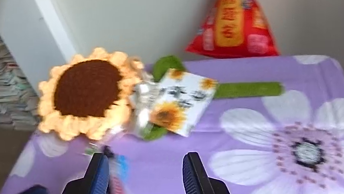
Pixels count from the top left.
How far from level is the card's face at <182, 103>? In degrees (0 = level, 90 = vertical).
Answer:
7 deg
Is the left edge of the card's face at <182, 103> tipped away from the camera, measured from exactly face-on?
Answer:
yep
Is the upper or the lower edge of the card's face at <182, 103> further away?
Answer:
upper
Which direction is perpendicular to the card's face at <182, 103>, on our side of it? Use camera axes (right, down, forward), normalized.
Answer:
x=-0.17, y=-0.63, z=-0.76
